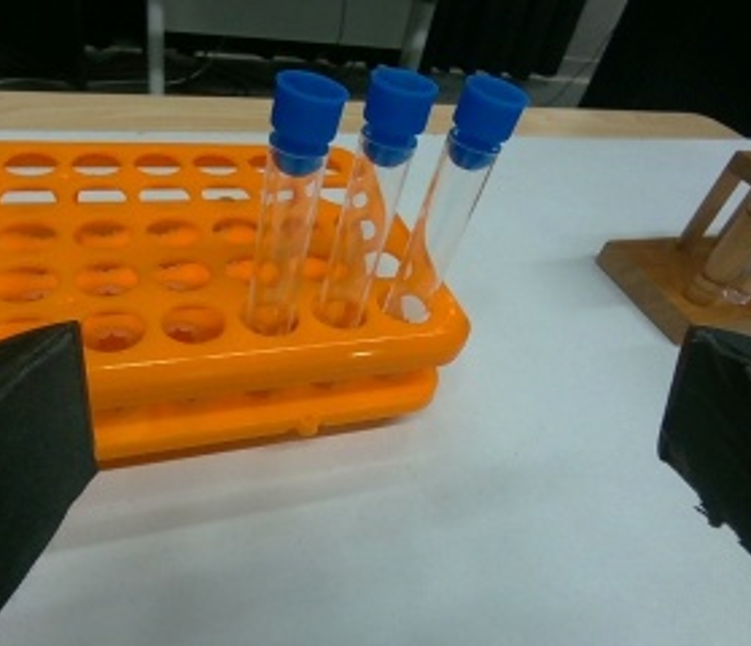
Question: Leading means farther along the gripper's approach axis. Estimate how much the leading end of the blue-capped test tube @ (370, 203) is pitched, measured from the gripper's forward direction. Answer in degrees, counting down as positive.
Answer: 65

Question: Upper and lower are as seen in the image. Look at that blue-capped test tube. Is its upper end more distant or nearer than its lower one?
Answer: Nearer.

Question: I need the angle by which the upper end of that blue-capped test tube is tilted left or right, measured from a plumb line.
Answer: Right by 1°.

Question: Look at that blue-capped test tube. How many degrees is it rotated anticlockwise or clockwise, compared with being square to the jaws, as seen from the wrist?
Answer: Clockwise by 12°.

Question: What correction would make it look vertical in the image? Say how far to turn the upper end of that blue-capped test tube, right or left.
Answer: Turn it left by 16°.

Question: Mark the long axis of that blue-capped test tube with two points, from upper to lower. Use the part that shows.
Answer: (407, 70) and (335, 325)

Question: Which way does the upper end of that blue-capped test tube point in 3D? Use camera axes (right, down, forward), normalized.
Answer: (0.25, -0.73, -0.64)

